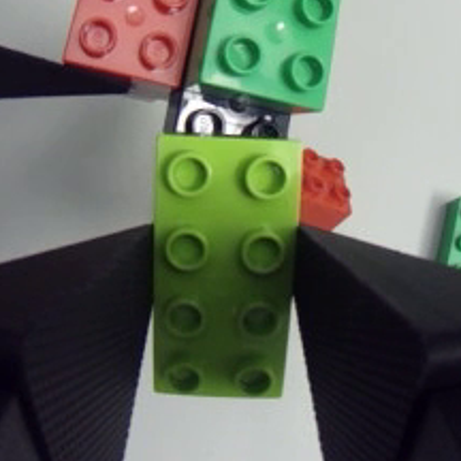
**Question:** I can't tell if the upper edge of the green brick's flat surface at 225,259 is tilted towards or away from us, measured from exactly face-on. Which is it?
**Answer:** towards us

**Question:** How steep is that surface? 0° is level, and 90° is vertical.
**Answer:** 17 degrees

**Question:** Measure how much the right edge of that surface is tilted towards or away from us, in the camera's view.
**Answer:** towards us by 1 degree

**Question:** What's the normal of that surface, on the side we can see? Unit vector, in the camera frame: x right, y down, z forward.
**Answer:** (-0.01, 0.19, -0.98)

